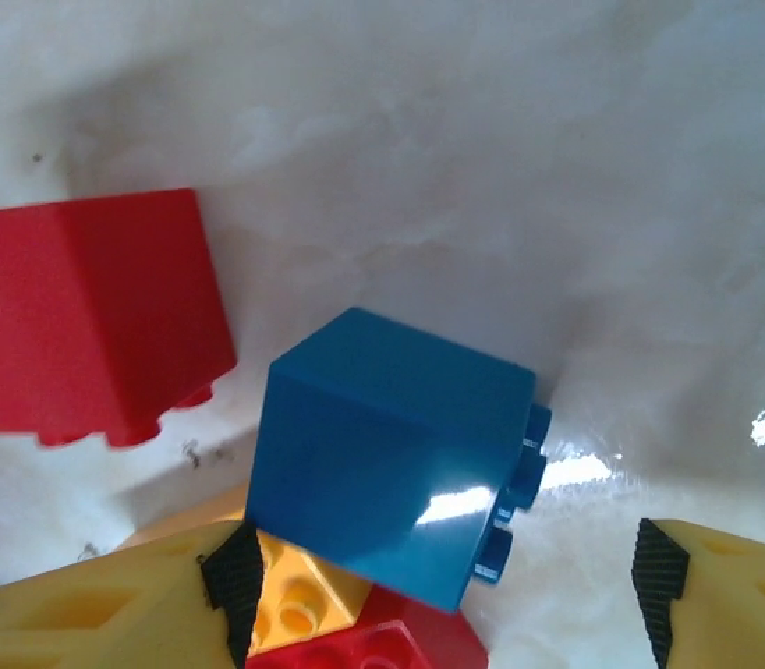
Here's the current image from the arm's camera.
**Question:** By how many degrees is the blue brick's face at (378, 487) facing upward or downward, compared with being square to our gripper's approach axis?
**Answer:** 11° up

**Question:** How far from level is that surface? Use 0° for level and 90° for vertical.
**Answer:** 6°

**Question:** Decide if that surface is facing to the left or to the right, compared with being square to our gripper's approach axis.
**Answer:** Left

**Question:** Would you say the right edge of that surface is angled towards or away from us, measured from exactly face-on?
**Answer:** Towards

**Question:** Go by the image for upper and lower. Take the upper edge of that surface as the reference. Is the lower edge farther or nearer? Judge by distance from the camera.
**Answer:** Farther

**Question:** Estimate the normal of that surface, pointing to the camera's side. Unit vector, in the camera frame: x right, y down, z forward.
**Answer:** x=-0.27, y=0.24, z=-0.93

